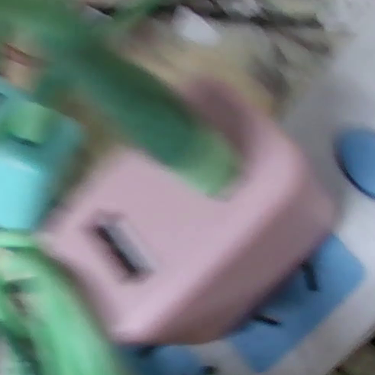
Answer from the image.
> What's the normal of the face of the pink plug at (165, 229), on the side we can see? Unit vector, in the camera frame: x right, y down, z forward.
[-0.28, -0.28, -0.92]
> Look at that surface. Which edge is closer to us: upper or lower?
The lower edge.
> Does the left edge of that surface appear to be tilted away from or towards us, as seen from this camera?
Away from us.
